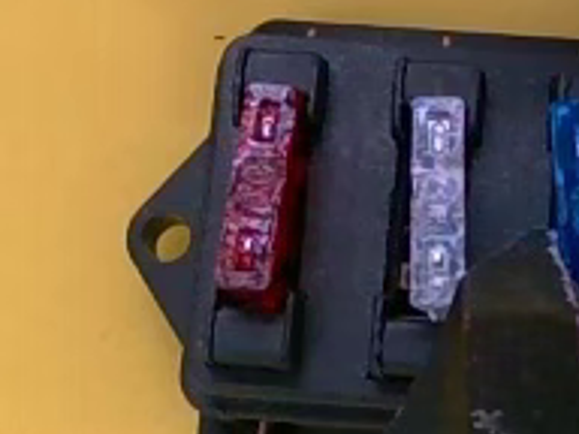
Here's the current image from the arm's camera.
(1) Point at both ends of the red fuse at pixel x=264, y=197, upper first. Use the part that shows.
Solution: x=280, y=85 and x=248, y=311
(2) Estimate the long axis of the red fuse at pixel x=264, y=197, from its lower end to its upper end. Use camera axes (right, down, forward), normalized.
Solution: x=0.12, y=-0.96, z=0.23
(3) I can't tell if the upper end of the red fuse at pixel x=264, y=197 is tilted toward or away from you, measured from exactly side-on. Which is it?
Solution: Away from me.
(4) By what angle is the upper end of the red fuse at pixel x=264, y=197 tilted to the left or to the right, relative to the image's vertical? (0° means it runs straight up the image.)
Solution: 8° to the right.
